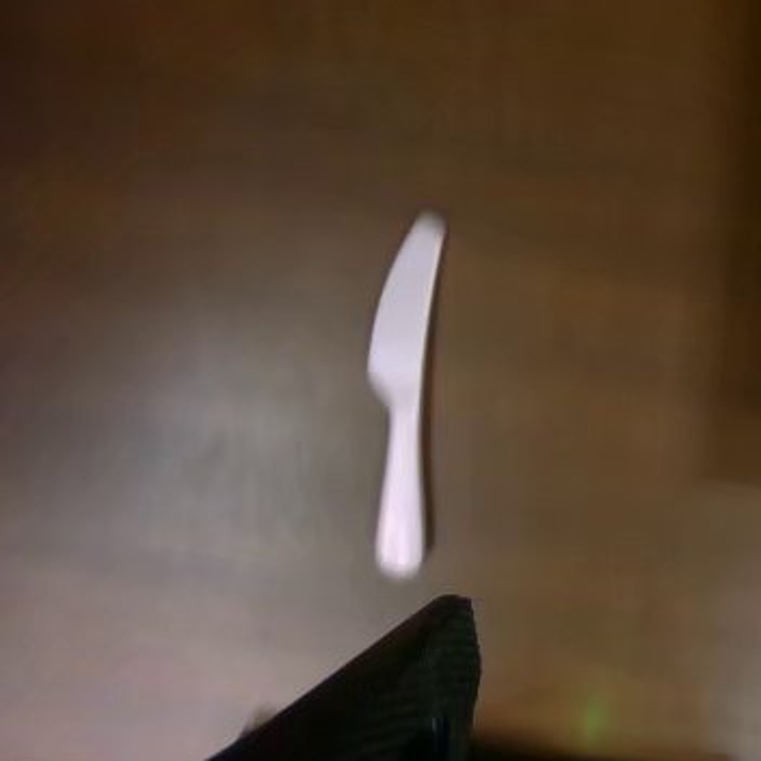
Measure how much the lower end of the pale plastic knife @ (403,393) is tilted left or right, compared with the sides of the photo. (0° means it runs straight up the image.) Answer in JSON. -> {"direction": "left", "degrees": 1}
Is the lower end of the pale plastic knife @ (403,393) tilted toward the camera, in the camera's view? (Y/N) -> N
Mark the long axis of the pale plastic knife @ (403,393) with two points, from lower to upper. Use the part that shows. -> (400,577) and (407,210)
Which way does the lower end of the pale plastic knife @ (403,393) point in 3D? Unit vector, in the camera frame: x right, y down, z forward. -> x=0.00, y=0.88, z=0.48
